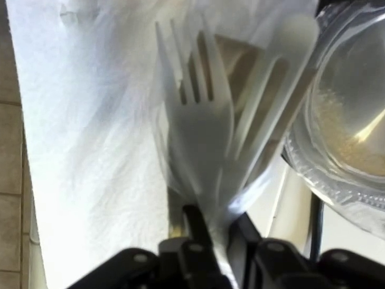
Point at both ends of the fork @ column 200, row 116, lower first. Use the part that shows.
column 201, row 207 and column 199, row 16

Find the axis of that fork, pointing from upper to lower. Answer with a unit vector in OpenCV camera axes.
[0.02, 0.99, -0.16]

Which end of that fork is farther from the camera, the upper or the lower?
Upper

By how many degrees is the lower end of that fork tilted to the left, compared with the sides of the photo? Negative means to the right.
-1

